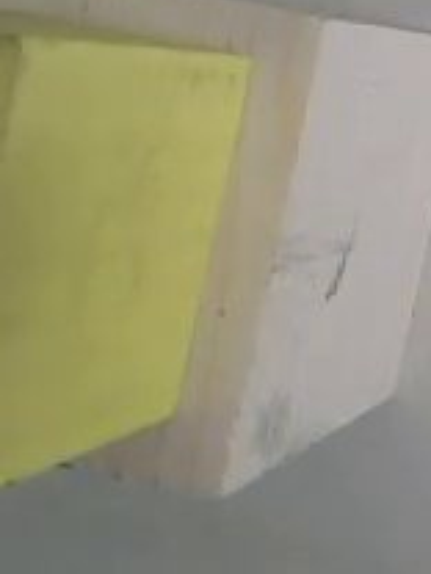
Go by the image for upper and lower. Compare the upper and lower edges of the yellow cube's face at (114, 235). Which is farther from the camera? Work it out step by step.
Normal (right, down, forward): [0.89, 0.22, -0.41]
Result: Lower.
